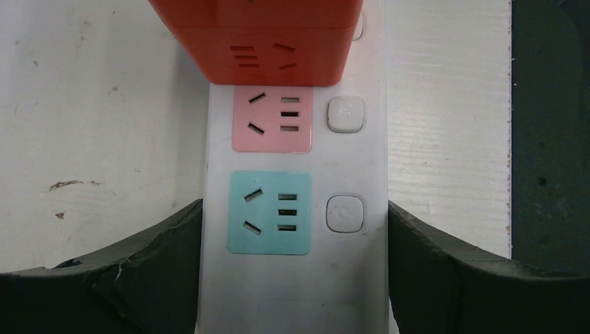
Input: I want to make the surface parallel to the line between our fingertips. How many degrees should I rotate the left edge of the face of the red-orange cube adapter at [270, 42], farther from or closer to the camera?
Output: 0°
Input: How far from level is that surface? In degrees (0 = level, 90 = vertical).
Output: 85°
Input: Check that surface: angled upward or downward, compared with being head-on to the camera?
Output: Downward
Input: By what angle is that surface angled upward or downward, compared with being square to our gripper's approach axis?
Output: 28° downward
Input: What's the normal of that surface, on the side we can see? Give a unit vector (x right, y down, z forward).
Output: x=-0.01, y=0.98, z=-0.22
